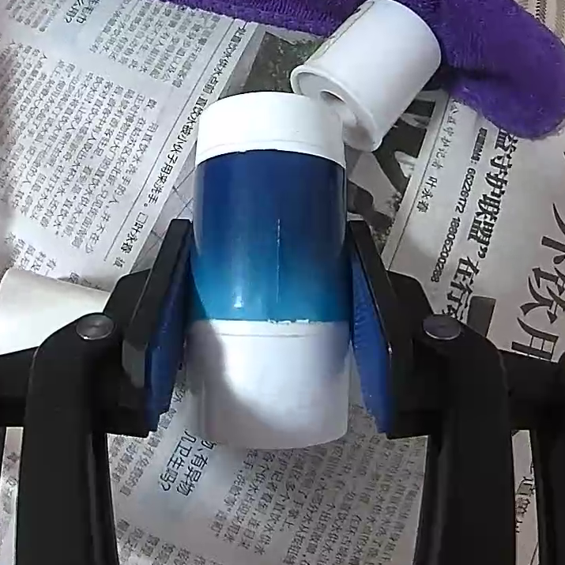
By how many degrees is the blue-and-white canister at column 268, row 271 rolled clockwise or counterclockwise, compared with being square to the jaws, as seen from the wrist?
1 deg clockwise
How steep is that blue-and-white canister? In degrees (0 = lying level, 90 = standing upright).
3 deg
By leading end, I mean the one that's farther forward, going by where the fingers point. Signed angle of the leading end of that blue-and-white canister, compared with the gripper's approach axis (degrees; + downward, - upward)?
-56
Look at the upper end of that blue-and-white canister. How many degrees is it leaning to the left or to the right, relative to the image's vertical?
1 deg to the right
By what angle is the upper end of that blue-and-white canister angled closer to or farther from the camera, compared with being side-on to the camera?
1 deg farther from the camera
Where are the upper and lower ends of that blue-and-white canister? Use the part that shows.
column 270, row 93 and column 266, row 448
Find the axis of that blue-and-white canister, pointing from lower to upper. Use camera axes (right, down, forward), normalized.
[0.01, -1.00, -0.01]
